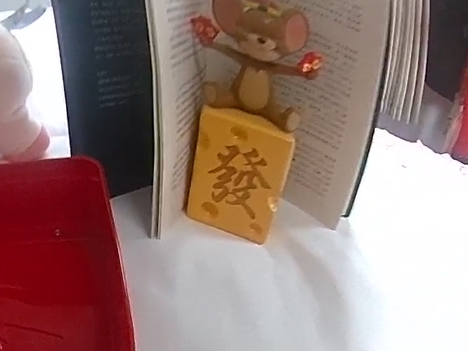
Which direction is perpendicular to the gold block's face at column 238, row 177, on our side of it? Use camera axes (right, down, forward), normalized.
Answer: x=-0.11, y=0.39, z=-0.91
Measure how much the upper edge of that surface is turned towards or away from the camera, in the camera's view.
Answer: Towards the camera by 23 degrees.
